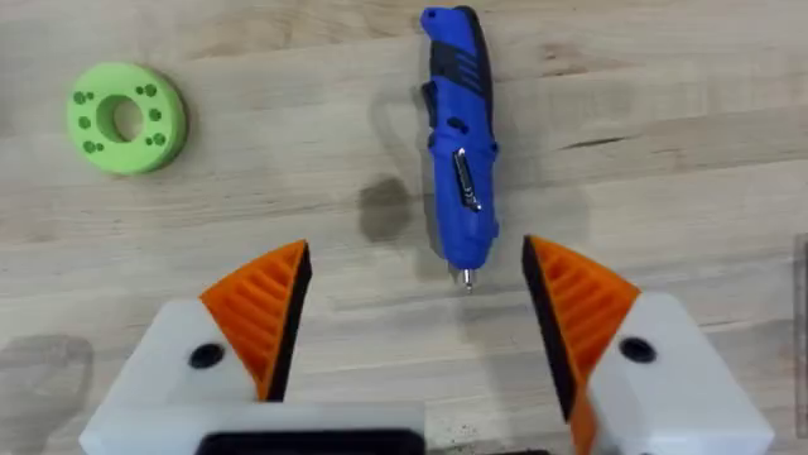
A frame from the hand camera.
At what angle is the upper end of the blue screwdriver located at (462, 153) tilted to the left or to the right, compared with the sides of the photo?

3° left

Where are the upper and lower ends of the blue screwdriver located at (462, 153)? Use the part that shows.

(454, 4) and (470, 291)

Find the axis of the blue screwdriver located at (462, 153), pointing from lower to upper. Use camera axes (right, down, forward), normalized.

(-0.07, -0.99, -0.11)

